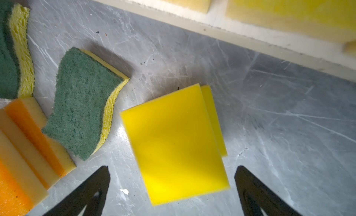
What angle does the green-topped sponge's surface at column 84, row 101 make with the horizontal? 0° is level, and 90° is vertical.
1 deg
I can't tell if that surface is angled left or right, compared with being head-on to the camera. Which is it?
left
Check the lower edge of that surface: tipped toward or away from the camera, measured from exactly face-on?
away
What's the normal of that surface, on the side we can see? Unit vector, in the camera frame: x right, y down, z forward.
(-0.12, 0.18, -0.98)
